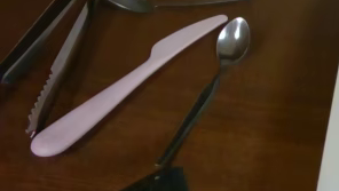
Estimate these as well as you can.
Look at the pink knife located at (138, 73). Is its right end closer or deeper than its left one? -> Deeper.
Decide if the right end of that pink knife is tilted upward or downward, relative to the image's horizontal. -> Up.
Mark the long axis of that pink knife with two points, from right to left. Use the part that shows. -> (219, 8) and (37, 156)
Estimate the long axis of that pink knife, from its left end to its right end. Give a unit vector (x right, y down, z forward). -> (0.61, -0.65, 0.46)
